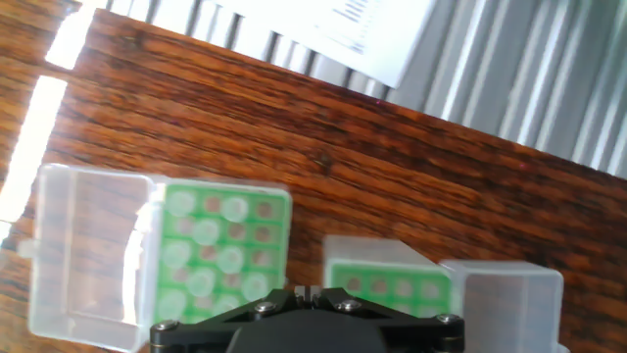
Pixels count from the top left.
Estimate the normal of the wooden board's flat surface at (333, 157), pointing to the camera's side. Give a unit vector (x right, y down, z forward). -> (-0.02, 0.03, -1.00)
